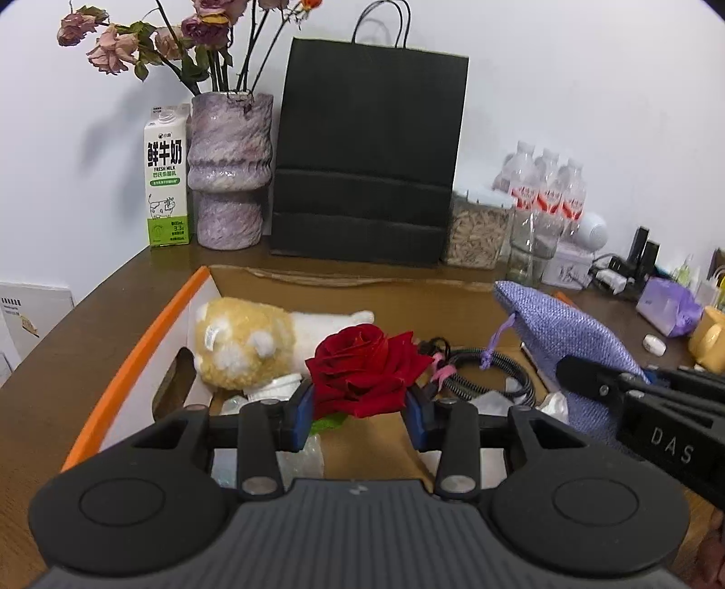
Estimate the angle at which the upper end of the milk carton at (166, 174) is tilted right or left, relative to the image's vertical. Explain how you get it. Ends: upper (167, 103); lower (170, 246)
Result: 1° left.
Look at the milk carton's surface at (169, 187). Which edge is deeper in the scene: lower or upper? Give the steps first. Normal (right, down, forward): x=0.31, y=0.44, z=-0.84
Result: Lower.
